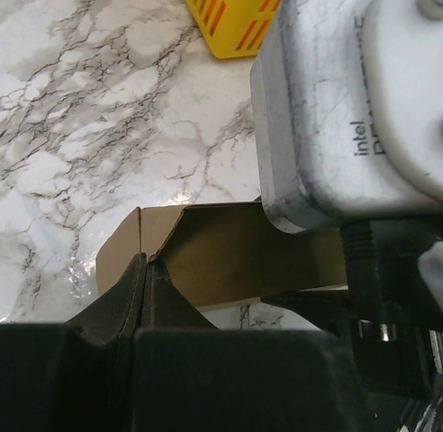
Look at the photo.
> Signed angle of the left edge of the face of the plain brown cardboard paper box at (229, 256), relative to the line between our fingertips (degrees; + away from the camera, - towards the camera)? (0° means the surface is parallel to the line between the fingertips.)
-23
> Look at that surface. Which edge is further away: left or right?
the right edge
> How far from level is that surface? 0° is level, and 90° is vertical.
21 deg
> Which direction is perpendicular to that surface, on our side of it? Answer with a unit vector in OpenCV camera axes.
x=0.53, y=-0.02, z=-0.84
